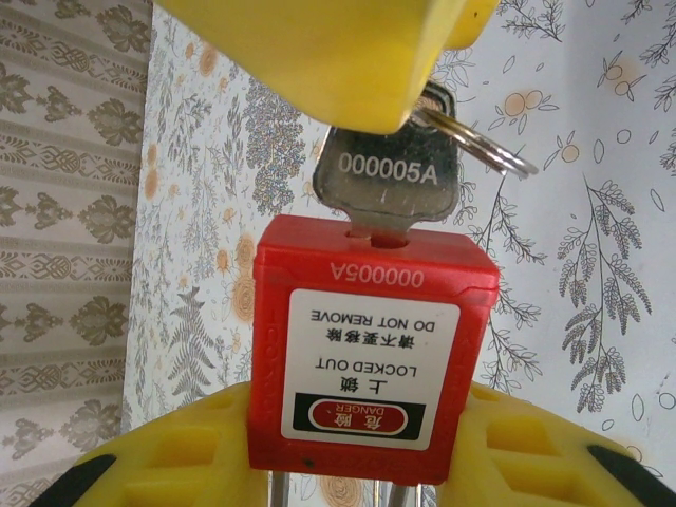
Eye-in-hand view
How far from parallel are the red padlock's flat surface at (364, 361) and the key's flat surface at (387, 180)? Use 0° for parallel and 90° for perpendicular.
6°.
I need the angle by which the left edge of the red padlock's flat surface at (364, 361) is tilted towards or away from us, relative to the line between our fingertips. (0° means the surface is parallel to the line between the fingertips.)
0°.
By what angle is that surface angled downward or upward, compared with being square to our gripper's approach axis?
7° upward.
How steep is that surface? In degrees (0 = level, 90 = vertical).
47°.
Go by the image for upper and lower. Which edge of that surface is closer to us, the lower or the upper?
The upper edge.
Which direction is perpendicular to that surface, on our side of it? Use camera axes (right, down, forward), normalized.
[-0.02, 0.32, -0.95]
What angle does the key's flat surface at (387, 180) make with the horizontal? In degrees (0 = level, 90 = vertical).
42°.
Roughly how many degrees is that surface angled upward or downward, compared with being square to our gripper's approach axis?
11° upward.
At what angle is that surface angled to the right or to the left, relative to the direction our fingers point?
5° to the left.
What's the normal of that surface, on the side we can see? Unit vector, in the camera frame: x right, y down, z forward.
[-0.09, 0.25, -0.96]
